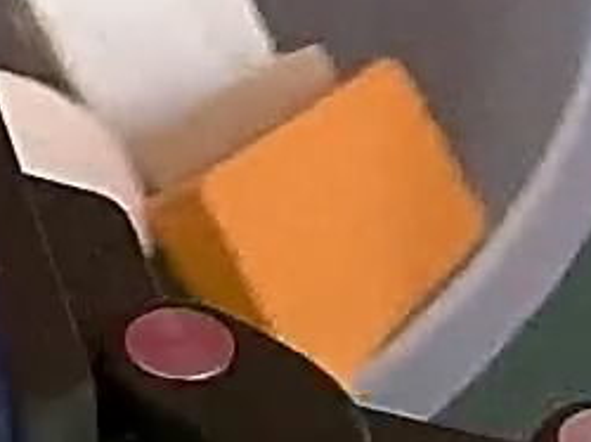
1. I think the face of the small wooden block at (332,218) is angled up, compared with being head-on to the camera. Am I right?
yes
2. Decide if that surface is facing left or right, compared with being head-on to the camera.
right
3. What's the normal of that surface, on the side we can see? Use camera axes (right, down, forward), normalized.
[0.63, -0.39, -0.67]
